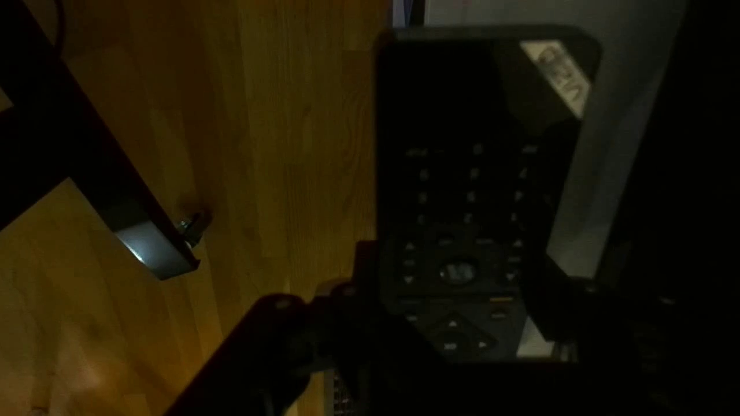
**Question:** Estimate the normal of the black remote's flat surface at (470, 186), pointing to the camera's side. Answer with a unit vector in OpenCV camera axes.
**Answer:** x=0.03, y=0.49, z=-0.87

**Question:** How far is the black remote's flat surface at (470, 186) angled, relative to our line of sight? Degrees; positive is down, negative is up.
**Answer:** 28

